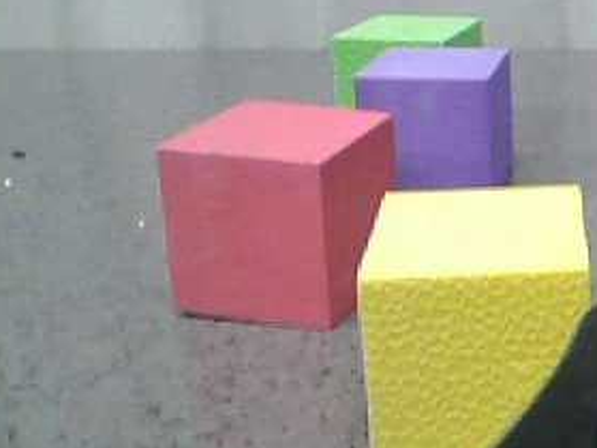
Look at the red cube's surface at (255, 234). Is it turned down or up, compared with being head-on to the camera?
Down
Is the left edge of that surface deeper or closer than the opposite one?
Deeper
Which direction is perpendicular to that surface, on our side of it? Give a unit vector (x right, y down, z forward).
x=-0.47, y=0.36, z=-0.81
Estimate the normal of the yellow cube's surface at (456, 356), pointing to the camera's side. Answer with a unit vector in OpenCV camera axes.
x=-0.19, y=0.36, z=-0.92
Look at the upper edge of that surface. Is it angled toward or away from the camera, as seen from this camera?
Toward
